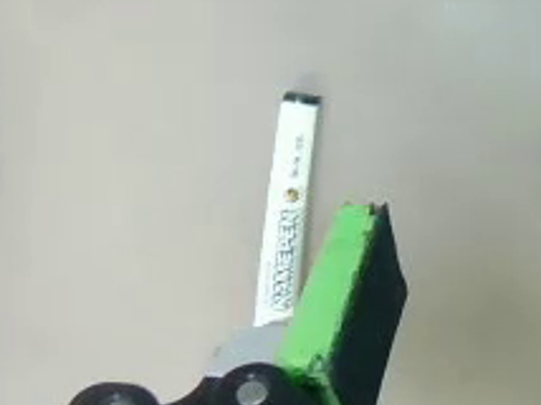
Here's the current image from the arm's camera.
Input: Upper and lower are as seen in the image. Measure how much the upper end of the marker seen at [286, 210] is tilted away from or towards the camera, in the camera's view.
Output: towards by 11 degrees
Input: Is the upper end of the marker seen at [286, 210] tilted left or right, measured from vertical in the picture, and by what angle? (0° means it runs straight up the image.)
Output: right by 7 degrees
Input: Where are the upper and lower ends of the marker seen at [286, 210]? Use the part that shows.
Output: [302, 94] and [273, 327]
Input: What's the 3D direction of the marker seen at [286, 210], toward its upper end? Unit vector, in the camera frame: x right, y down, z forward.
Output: [0.14, -0.97, -0.18]
